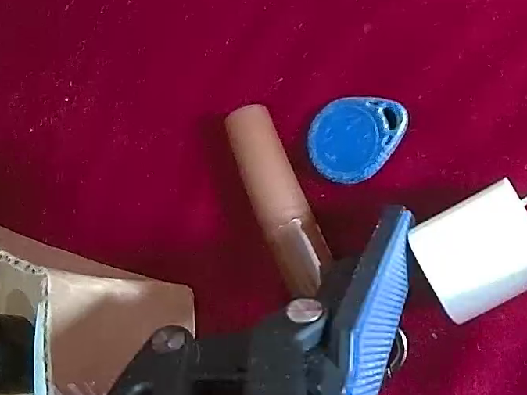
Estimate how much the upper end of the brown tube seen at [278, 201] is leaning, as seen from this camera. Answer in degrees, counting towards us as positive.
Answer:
-17
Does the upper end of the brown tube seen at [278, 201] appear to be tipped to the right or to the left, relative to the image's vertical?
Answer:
To the left.
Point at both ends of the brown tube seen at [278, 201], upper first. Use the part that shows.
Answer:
[242, 106] and [322, 293]
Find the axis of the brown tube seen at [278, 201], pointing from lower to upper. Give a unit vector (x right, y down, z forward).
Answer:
(-0.36, -0.88, 0.30)
